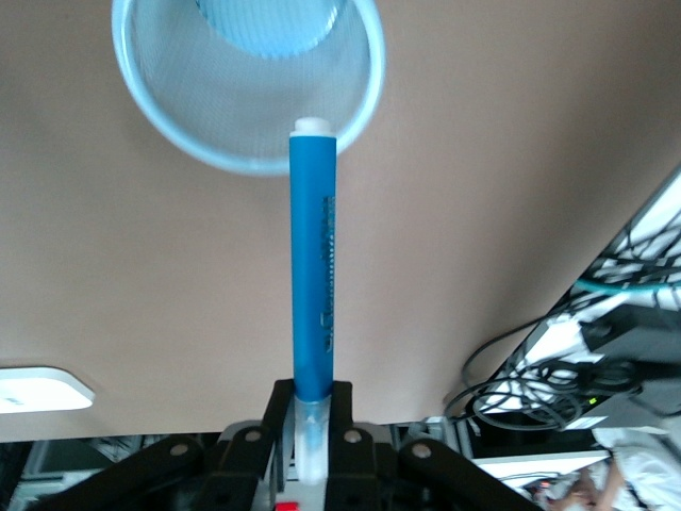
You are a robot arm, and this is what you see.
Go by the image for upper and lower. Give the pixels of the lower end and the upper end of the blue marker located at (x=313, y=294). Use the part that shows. (x=311, y=483) and (x=315, y=118)
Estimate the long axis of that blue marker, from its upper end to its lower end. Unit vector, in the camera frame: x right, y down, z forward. (-0.03, 0.97, 0.26)
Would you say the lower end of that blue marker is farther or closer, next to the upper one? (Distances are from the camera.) Farther.
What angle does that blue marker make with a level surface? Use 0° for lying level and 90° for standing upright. 37°.
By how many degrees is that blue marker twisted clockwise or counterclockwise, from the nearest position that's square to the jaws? Clockwise by 2°.
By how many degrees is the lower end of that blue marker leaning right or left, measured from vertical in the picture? Left by 1°.
